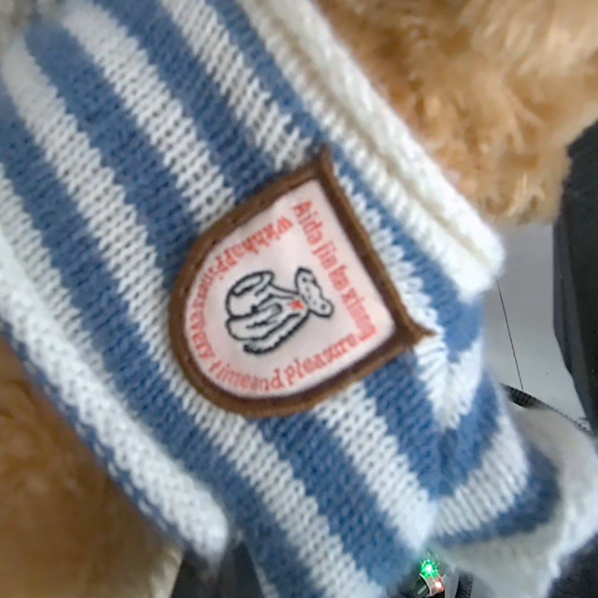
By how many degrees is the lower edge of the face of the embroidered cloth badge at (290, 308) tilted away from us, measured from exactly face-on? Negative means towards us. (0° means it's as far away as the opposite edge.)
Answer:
9
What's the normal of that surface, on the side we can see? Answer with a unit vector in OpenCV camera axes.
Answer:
(0.07, 0.14, -0.99)
